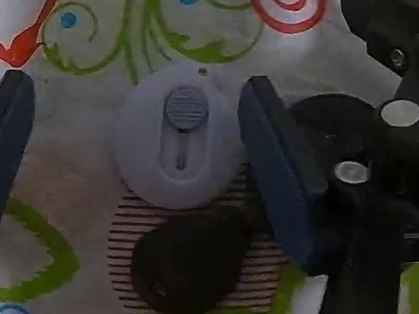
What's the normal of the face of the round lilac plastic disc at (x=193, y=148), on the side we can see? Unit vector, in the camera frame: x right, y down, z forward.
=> x=0.09, y=0.01, z=-1.00
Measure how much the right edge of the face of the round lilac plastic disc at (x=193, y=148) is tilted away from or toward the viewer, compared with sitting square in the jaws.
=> Toward by 5°
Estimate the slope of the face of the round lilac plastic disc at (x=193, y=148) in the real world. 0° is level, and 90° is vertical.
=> 5°
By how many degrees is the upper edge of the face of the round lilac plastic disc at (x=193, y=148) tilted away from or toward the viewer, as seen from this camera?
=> Away by 1°
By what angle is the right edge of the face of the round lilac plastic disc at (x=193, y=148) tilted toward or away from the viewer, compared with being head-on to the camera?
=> Away by 3°
